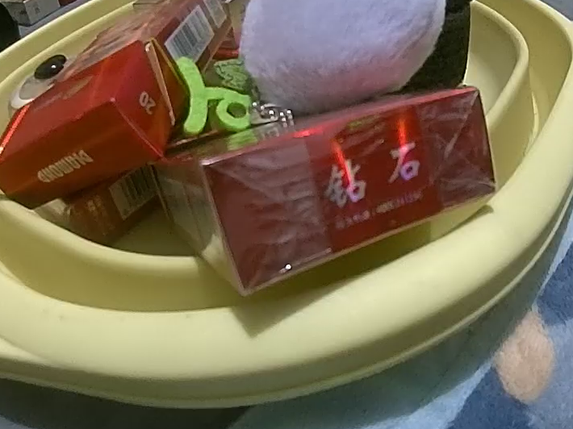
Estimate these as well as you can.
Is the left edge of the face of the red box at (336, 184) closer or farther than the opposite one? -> closer
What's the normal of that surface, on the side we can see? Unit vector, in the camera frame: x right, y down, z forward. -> (0.22, 0.04, -0.97)
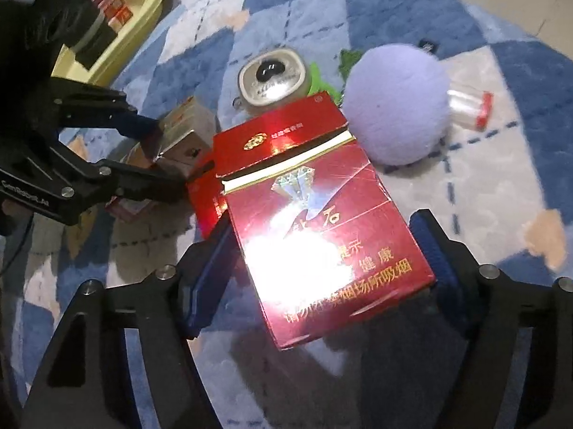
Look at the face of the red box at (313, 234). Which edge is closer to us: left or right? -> the right edge
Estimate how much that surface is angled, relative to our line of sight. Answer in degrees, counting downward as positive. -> -11
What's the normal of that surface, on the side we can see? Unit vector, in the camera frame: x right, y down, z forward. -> (-0.28, -0.26, -0.92)
